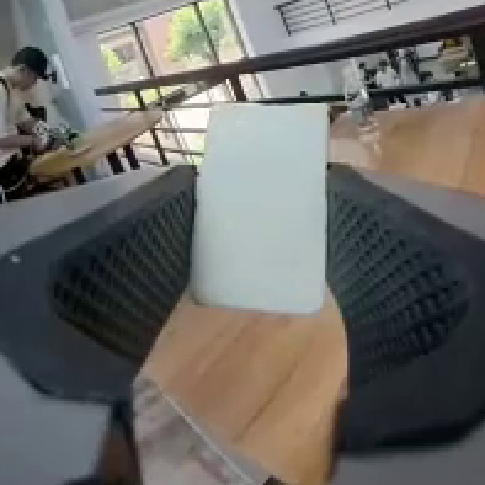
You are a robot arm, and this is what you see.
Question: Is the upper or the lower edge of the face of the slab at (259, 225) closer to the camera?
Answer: Upper

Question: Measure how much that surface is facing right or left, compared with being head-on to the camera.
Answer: 6 degrees left

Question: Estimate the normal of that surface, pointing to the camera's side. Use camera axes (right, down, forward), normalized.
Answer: x=-0.14, y=0.23, z=-0.96

